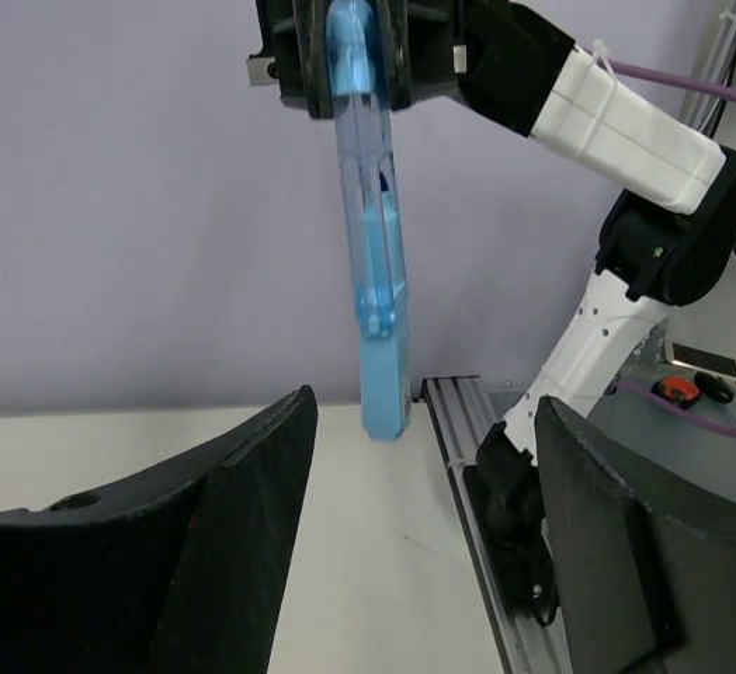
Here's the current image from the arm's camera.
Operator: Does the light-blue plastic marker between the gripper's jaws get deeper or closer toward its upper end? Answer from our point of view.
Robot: Closer
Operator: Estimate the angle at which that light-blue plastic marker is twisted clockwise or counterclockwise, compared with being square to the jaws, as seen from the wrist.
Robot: 4 degrees counterclockwise
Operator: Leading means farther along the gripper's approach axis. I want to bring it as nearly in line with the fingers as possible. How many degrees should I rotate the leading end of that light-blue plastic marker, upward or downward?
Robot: Turn it 61 degrees downward
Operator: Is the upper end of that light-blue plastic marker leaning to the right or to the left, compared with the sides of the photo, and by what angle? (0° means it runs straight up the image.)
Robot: 6 degrees to the left
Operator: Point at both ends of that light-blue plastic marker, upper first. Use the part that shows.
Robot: column 350, row 0 and column 394, row 439
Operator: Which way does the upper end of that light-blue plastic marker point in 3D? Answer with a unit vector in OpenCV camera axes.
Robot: x=-0.10, y=-0.93, z=-0.34
